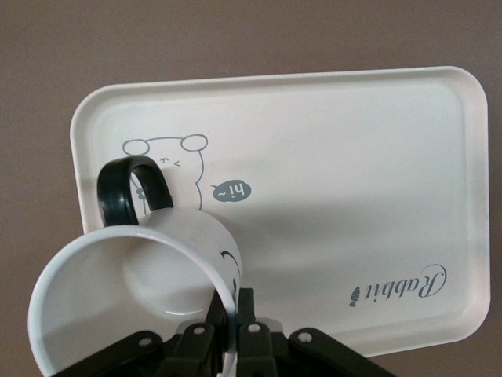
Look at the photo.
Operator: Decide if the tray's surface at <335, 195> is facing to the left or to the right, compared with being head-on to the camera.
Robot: Right.
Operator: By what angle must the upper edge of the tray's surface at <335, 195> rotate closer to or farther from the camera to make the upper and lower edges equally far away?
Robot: Turn it 6 deg farther from the camera.
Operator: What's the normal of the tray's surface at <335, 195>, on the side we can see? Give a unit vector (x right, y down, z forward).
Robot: (0.12, 0.07, -0.99)
